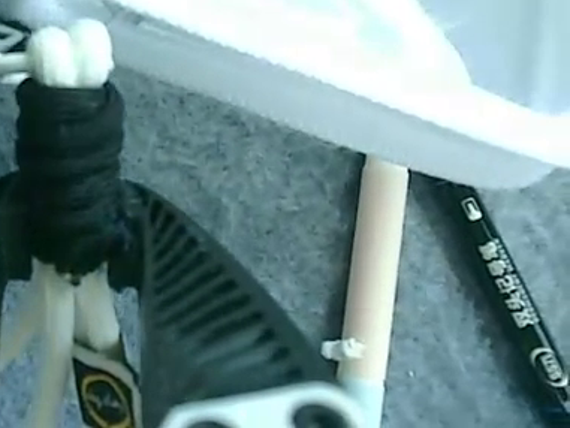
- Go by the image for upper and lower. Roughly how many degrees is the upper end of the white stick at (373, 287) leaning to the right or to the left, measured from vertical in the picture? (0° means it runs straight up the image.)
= 6 deg right
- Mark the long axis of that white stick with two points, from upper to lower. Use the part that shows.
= (386, 160) and (358, 425)
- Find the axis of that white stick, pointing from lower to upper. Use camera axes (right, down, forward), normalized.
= [0.16, -0.99, 0.04]
